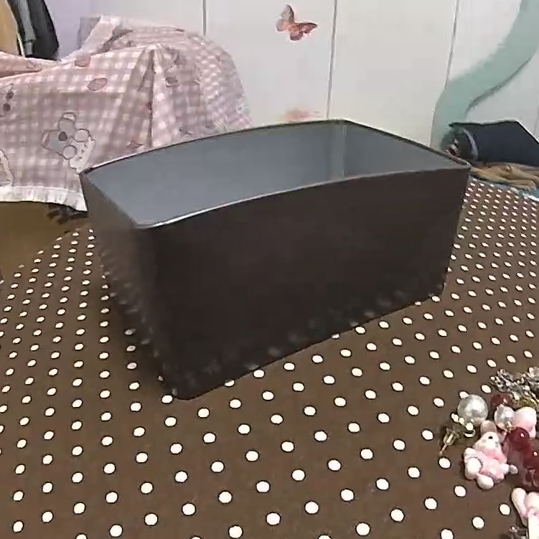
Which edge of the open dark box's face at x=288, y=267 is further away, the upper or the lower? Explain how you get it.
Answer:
Normal (right, down, forward): x=0.52, y=0.42, z=-0.74
Result: The lower edge
